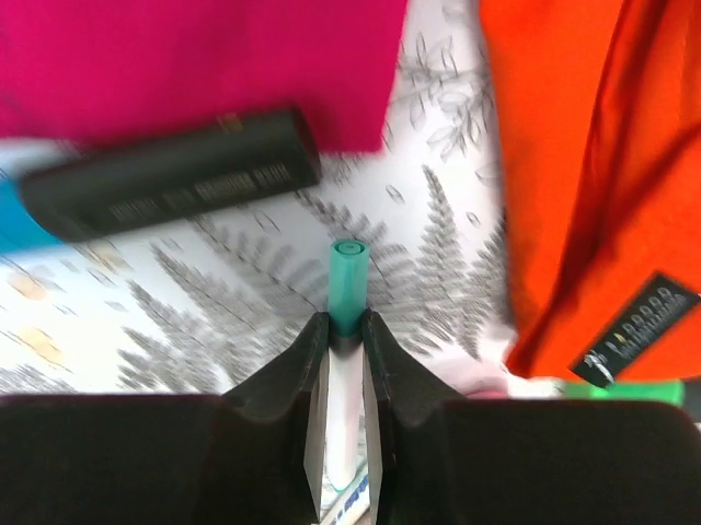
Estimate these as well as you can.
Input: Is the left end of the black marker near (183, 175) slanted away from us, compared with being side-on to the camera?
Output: yes
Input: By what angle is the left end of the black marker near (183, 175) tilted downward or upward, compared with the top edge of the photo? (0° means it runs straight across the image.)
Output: 15 degrees down
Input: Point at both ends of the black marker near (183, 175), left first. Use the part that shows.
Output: (28, 216) and (314, 141)
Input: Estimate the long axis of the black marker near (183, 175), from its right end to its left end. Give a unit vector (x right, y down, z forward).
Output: x=-0.97, y=0.20, z=0.17
